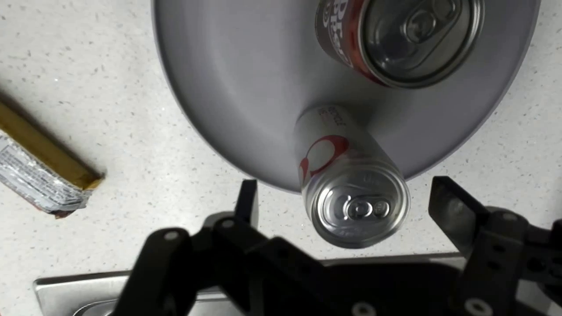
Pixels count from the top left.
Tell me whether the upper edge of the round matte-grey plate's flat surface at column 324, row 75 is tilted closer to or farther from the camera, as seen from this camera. Closer.
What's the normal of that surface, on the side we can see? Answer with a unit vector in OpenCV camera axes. [0.04, 0.41, -0.91]
